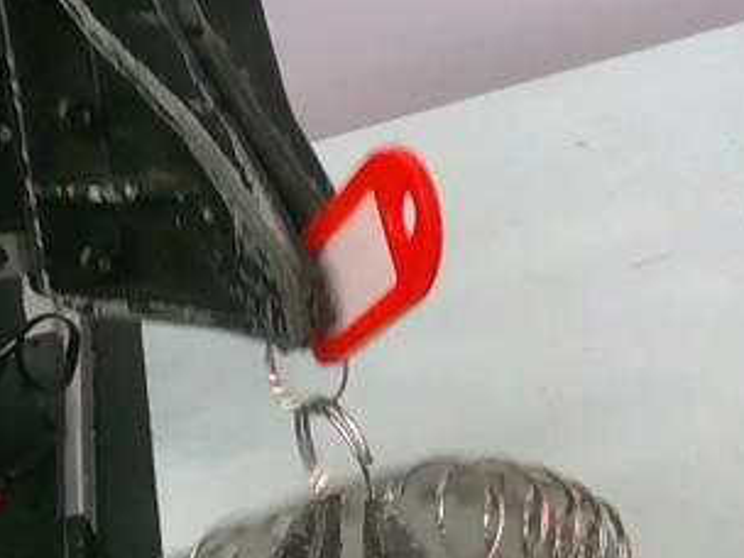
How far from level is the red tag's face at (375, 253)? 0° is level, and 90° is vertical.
69°
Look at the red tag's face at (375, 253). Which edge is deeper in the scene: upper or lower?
the lower edge
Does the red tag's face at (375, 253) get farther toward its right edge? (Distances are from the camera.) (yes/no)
no
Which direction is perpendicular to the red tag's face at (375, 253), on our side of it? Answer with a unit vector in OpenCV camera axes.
(-0.88, 0.11, -0.47)
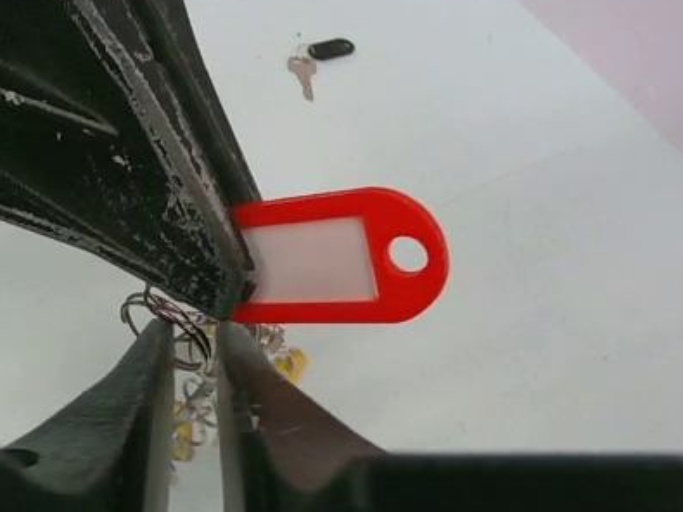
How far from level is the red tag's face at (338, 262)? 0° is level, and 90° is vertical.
66°
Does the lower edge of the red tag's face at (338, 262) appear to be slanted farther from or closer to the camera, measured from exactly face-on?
farther
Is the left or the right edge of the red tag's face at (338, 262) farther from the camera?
the left edge
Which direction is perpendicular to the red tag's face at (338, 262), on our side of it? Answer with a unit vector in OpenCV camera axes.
(-0.39, 0.27, -0.88)
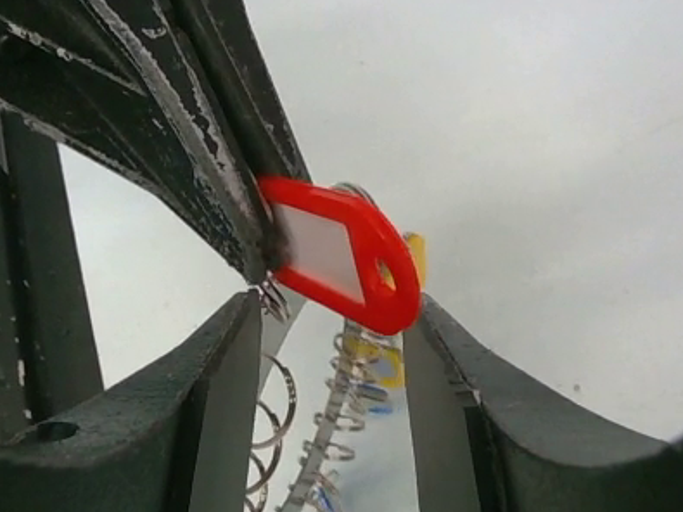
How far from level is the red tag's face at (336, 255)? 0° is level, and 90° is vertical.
72°
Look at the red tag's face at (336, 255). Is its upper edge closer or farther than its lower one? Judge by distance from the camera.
closer
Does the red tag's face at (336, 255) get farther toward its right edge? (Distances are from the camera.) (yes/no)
no
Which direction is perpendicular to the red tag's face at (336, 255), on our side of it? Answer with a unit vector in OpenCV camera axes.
(-0.80, 0.35, -0.50)
